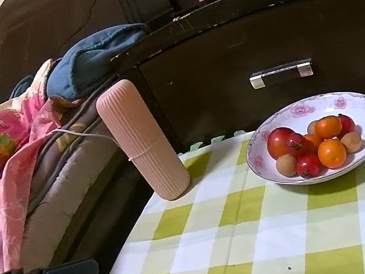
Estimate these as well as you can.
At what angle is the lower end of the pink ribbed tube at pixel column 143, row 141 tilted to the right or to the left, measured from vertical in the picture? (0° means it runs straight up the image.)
Right by 32°.
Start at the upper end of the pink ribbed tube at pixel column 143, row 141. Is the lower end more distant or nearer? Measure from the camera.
More distant.
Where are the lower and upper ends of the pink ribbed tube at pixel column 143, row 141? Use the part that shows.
column 179, row 196 and column 110, row 86
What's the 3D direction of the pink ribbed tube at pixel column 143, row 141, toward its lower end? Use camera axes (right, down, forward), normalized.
[0.48, 0.79, 0.37]
